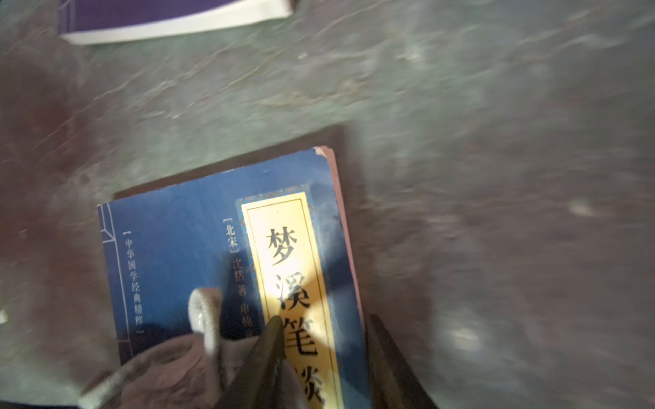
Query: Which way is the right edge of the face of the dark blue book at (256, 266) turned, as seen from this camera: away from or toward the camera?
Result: Toward the camera.
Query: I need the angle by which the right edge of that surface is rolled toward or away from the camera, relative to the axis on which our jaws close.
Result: 14° toward the camera.
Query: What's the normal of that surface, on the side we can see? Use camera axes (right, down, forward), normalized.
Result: x=-0.23, y=0.02, z=-0.97
